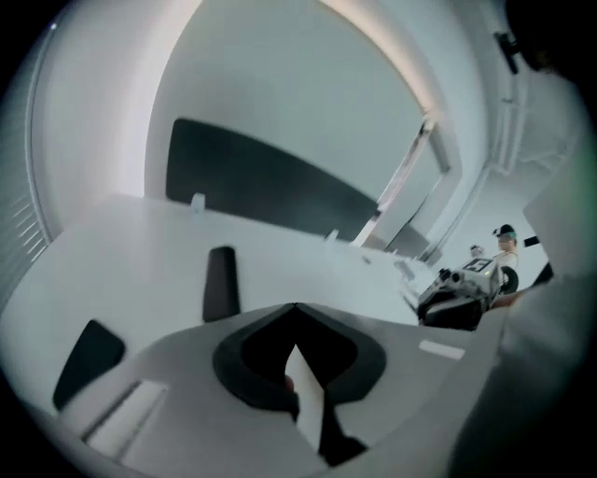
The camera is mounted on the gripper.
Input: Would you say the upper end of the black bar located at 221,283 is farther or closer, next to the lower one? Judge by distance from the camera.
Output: farther
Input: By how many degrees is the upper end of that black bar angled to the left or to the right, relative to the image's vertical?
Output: right by 1 degree
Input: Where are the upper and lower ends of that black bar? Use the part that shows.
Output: 222,246 and 221,321
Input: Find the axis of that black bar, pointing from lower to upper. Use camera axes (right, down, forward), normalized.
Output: (-0.34, -0.63, 0.70)
